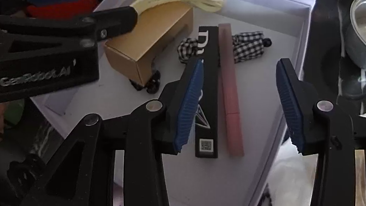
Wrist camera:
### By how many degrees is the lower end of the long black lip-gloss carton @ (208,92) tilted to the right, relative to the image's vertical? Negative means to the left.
-2

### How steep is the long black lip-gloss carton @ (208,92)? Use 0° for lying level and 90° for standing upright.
13°

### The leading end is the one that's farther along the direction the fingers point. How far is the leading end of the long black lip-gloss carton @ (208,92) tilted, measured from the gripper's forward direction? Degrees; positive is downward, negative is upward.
-44

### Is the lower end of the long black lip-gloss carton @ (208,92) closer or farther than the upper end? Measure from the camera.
closer

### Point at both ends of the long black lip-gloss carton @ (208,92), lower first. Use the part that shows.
(207,157) and (212,26)

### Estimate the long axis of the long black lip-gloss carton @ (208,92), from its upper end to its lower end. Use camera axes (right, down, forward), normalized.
[-0.08, 0.99, -0.09]

